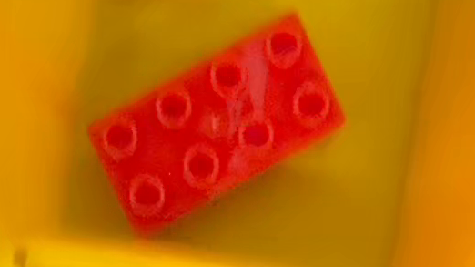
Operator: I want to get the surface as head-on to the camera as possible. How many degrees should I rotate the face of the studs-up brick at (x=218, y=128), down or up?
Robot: Turn it down by 13°
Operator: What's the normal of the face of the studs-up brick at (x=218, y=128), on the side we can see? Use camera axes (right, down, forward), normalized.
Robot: x=0.01, y=-0.23, z=-0.97
